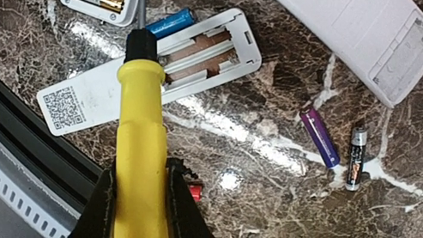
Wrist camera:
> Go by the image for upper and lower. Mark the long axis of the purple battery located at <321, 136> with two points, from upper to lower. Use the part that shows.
<305, 107> and <335, 166>
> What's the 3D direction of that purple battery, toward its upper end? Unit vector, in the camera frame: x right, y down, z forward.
(-0.53, -0.82, -0.22)
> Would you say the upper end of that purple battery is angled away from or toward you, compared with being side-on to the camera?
Toward
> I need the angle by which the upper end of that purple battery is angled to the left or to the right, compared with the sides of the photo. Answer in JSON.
{"direction": "left", "degrees": 27}
